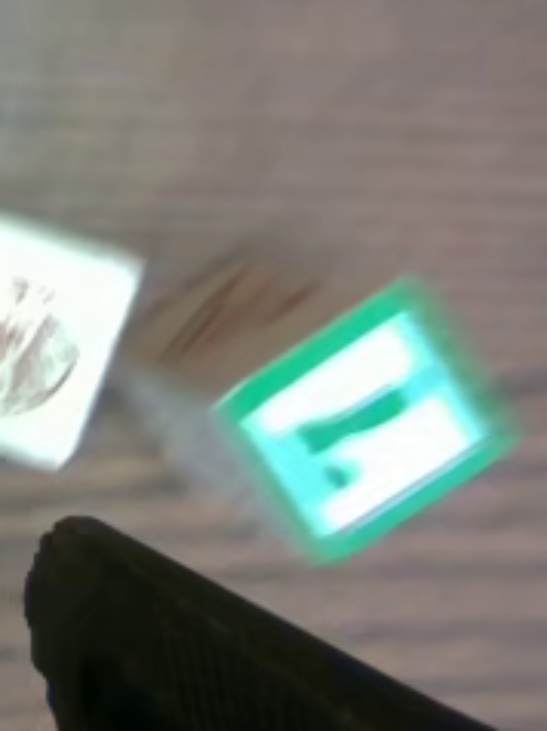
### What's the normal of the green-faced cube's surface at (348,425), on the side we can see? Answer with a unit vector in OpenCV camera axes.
[0.55, 0.21, -0.81]

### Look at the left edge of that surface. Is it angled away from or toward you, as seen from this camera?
toward me

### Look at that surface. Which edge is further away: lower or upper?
the lower edge

